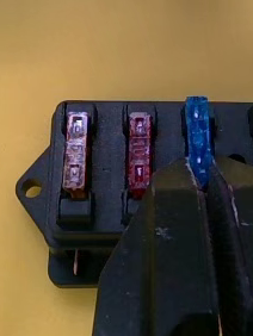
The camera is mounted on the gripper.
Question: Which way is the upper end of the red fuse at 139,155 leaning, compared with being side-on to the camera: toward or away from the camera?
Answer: away from the camera

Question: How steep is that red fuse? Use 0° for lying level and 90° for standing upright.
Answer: 2 degrees

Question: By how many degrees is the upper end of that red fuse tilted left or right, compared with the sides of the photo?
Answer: right by 3 degrees

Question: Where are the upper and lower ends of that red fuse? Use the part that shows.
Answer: 141,112 and 137,198

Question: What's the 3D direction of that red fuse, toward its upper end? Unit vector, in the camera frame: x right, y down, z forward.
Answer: (0.05, -0.95, 0.30)

